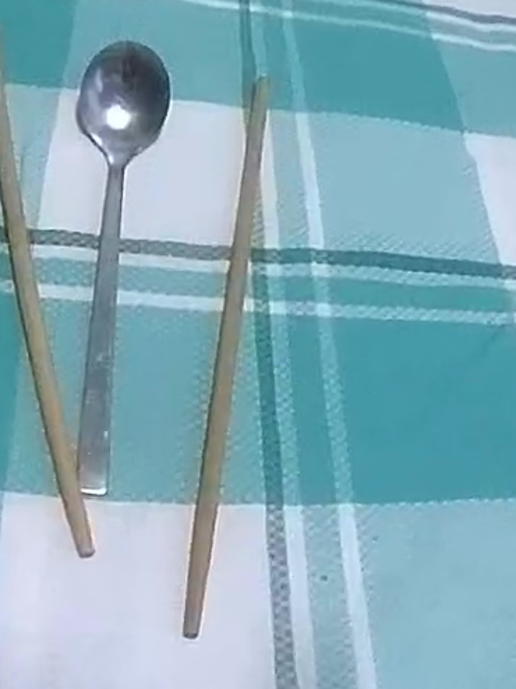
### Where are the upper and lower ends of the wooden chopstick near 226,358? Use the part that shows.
263,77 and 189,637

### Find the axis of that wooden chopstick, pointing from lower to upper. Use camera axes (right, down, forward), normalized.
x=0.09, y=-0.82, z=0.56

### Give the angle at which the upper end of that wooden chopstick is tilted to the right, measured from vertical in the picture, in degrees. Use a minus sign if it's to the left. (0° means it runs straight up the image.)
8

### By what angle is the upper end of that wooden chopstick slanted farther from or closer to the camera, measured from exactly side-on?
37° farther

